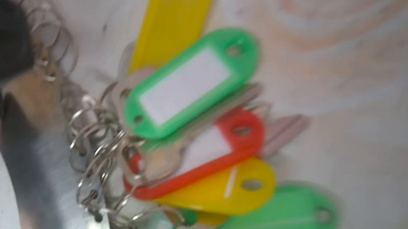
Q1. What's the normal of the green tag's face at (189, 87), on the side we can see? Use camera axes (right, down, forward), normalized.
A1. x=0.10, y=-0.44, z=-0.89

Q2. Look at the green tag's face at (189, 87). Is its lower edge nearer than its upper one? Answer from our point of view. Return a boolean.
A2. True

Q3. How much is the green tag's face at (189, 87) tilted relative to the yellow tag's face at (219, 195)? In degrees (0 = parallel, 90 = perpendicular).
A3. 8°

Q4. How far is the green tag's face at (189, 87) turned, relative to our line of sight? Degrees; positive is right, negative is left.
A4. 3

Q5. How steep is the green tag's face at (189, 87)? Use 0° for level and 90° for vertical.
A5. 10°

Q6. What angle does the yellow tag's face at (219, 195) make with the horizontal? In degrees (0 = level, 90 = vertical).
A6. 2°

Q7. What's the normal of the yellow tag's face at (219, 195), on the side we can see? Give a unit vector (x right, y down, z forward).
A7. x=-0.01, y=-0.35, z=-0.94

